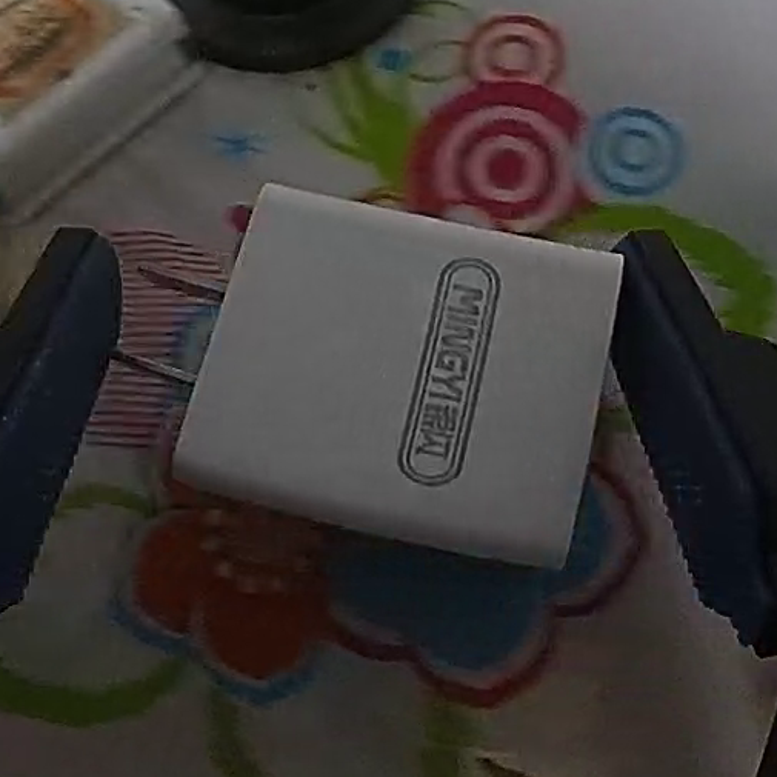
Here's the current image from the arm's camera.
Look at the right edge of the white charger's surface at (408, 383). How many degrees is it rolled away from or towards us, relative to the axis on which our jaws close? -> 4° towards us
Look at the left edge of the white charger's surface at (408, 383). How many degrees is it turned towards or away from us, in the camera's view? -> 1° away from us
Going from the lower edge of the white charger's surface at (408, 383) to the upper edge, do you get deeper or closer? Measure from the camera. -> deeper
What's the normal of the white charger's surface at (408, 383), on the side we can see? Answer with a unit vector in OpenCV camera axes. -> [-0.04, -0.23, -0.97]
